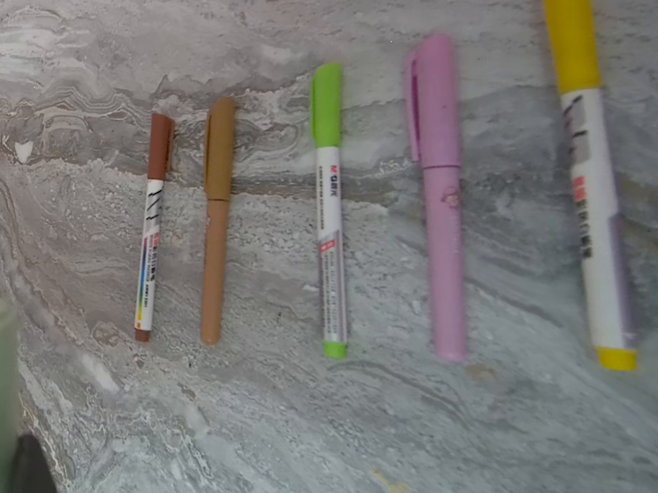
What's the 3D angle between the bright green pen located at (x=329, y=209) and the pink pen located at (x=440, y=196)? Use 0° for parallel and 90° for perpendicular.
1°

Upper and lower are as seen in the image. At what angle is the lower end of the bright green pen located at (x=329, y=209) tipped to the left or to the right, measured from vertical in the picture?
to the right by 2°

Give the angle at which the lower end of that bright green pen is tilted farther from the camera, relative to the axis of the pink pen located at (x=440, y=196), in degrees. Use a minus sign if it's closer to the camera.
0

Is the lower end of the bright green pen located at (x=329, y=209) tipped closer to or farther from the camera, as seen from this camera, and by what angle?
closer to the camera by 6°

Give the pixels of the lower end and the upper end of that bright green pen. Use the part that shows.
(x=335, y=358) and (x=324, y=64)

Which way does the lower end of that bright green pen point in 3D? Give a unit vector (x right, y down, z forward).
(0.01, 1.00, -0.04)

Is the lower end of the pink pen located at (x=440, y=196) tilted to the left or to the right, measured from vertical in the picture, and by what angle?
to the right by 5°

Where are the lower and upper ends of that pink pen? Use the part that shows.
(x=455, y=362) and (x=425, y=36)

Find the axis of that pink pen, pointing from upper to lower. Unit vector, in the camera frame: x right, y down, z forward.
(0.03, 1.00, -0.04)

